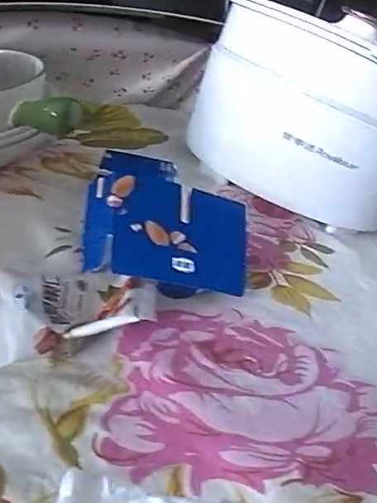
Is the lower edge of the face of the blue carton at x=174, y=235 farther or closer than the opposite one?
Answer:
Closer
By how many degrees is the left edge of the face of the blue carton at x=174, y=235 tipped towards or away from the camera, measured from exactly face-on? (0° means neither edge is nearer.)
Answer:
Towards the camera by 29°
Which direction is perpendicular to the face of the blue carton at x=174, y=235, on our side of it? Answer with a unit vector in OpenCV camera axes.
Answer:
(0.47, -0.37, -0.80)
